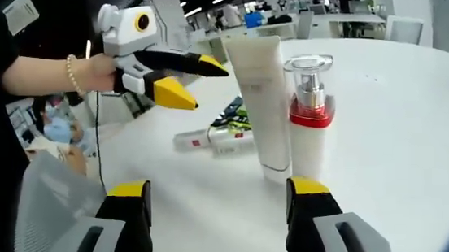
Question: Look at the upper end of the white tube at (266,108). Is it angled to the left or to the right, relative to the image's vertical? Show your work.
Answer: Ends: upper (248,33); lower (277,183)
Result: left

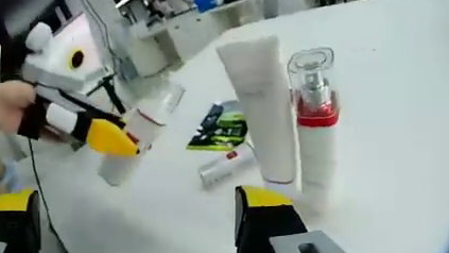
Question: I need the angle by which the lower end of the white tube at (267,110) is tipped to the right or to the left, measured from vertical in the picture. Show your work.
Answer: Ends: lower (281,185); upper (245,38)
Result: 14° right

